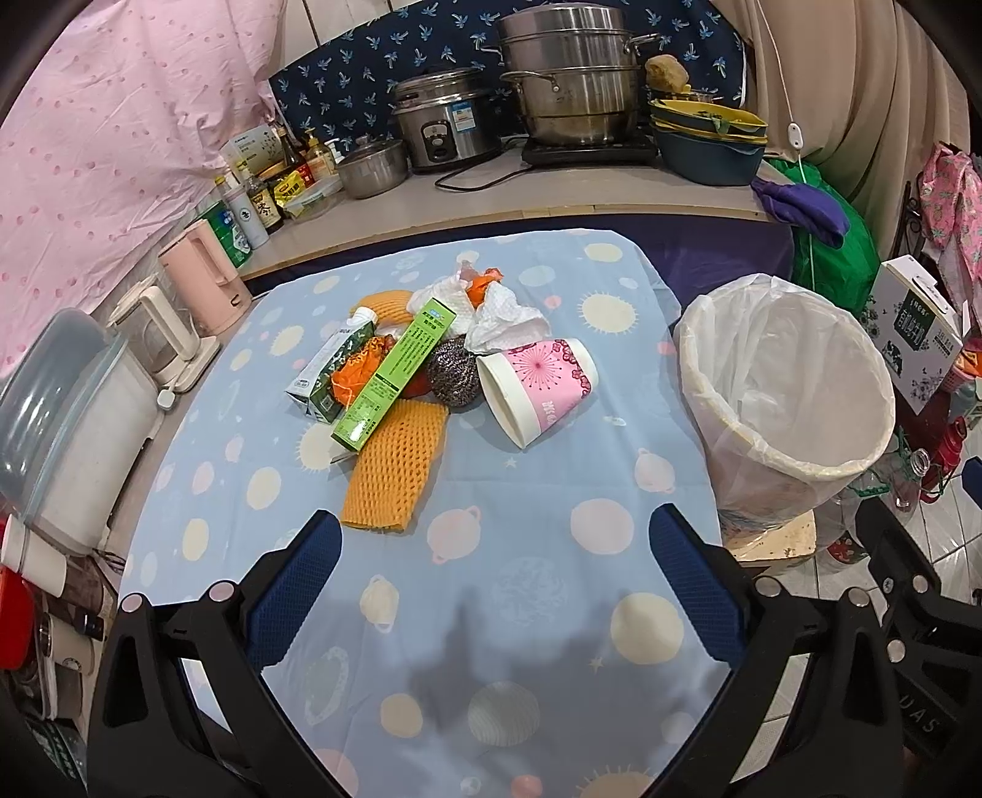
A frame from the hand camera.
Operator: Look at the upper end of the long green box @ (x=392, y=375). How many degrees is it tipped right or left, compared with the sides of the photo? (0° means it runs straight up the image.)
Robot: Right by 36 deg.
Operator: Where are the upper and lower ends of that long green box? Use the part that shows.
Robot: (x=445, y=305) and (x=343, y=446)
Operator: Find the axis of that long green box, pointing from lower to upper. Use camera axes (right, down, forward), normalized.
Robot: (0.54, -0.81, 0.21)
